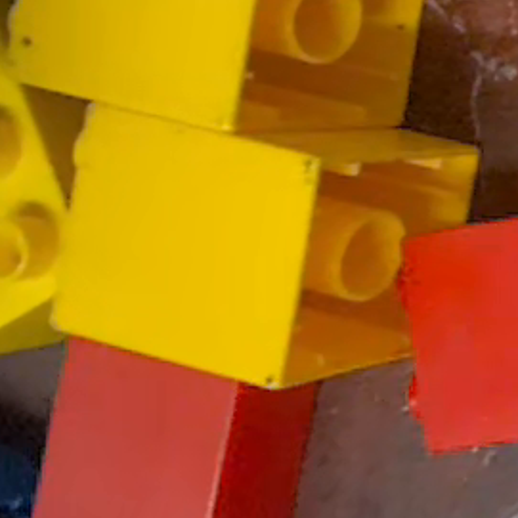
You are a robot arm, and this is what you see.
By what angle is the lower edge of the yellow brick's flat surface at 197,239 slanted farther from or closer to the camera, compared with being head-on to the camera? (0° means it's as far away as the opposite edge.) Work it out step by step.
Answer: Normal (right, down, forward): x=-0.71, y=0.10, z=-0.69
Result: Farther by 8 deg.
